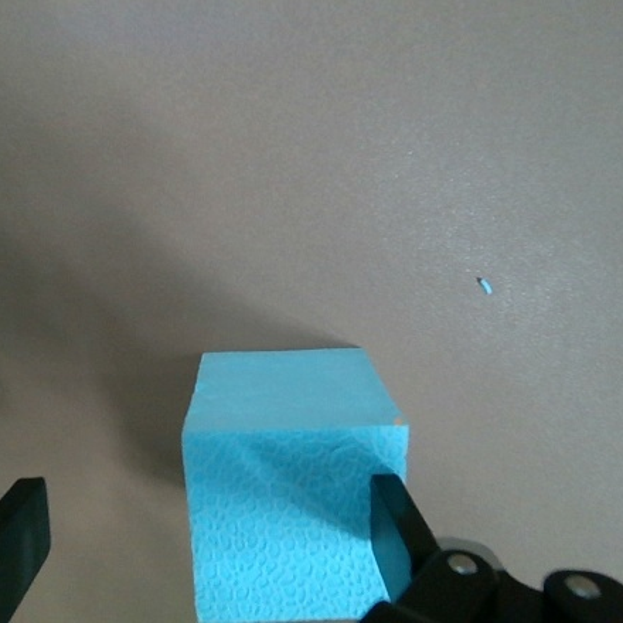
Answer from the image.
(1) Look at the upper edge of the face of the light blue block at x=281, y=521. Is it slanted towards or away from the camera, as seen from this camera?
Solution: towards the camera
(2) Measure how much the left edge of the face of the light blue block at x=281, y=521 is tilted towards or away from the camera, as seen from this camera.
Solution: towards the camera by 5°
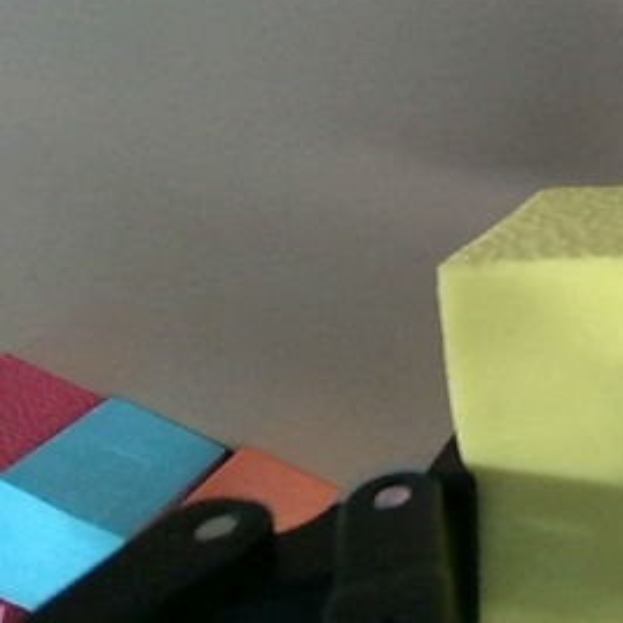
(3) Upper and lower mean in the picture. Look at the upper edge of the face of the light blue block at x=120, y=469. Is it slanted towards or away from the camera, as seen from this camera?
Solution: away from the camera
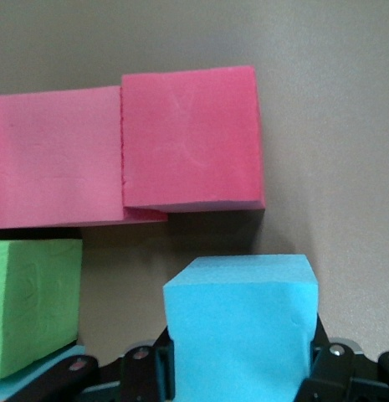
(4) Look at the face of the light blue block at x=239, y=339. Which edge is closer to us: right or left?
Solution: the right edge
